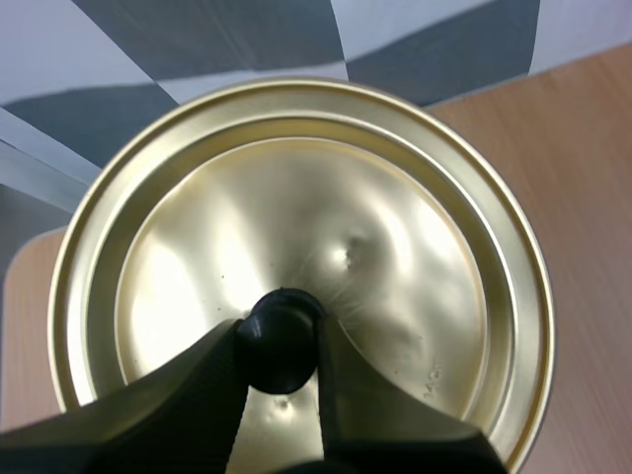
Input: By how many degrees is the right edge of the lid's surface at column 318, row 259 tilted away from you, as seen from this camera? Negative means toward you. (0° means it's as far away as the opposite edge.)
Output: -5
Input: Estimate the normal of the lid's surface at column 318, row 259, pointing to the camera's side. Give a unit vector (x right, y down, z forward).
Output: [-0.09, -0.04, -1.00]
